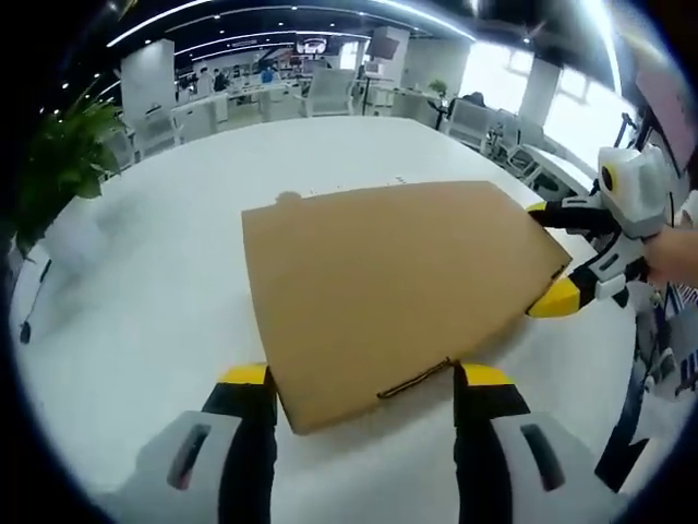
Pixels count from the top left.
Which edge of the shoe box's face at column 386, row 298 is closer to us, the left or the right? The left edge.
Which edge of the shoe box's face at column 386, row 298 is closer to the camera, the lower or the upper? The lower edge.
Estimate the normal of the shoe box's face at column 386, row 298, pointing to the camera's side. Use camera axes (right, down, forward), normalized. [0.09, -0.64, -0.77]
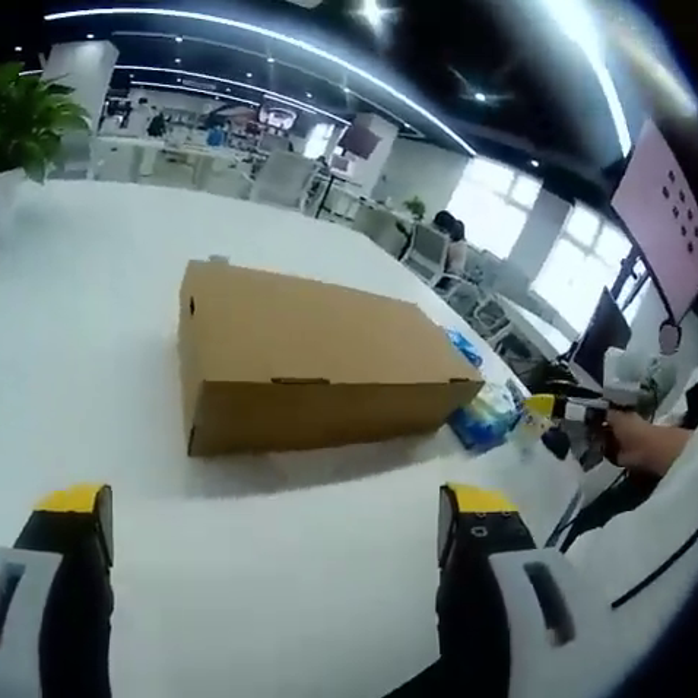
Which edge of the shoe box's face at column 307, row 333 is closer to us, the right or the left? The left edge.
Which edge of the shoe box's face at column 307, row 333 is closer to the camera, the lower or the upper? The lower edge.
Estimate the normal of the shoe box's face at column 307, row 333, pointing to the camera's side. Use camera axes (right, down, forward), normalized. [0.43, -0.75, -0.50]
